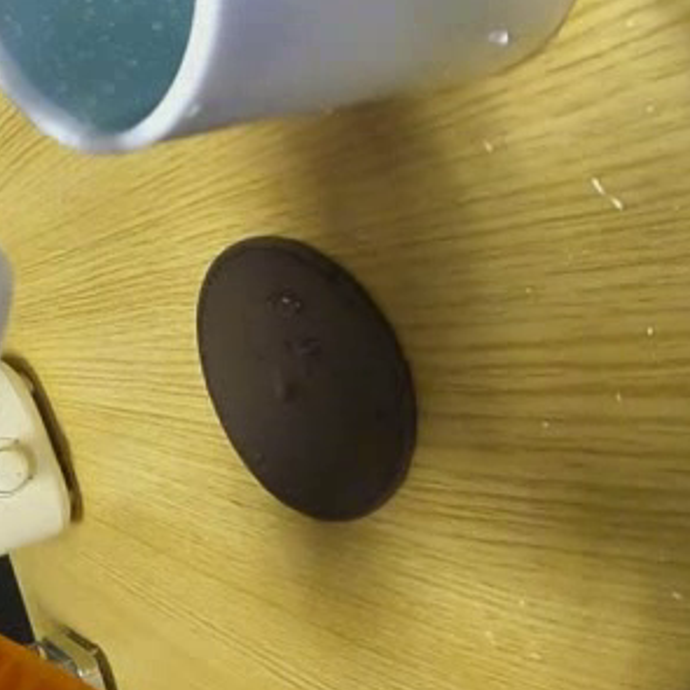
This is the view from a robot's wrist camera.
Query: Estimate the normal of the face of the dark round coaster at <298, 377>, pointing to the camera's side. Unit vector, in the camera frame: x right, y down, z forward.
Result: (-0.67, 0.25, -0.69)
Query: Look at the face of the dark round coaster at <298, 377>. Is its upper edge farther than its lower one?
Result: Nope.
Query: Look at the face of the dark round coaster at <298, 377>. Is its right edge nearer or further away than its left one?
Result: Nearer.
